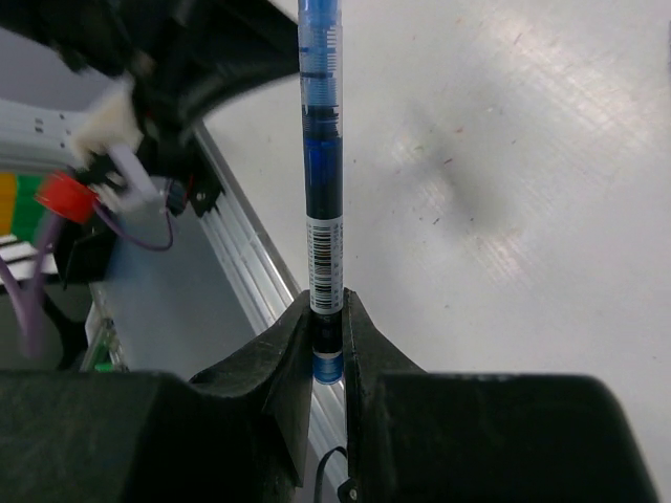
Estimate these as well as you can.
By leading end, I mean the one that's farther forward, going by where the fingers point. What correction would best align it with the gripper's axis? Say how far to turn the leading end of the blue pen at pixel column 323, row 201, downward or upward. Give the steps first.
Ends: upper column 317, row 0; lower column 330, row 383
Axis, lower to upper (right, down, forward): x=-0.02, y=-0.89, z=-0.46
Fingers: x=0.02, y=-0.77, z=0.64
Result: turn it downward by 67°
